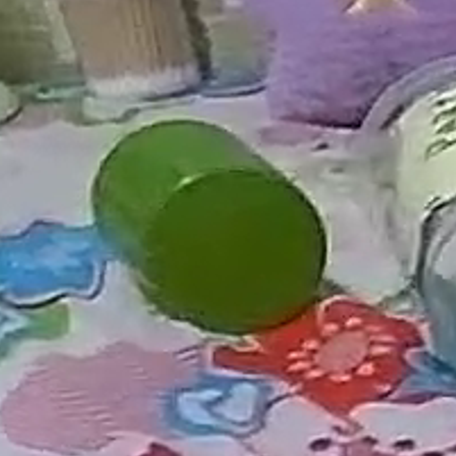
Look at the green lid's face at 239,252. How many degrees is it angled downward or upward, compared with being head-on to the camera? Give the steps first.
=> Normal (right, down, forward): (0.30, 0.30, -0.91)
Result: 20° downward
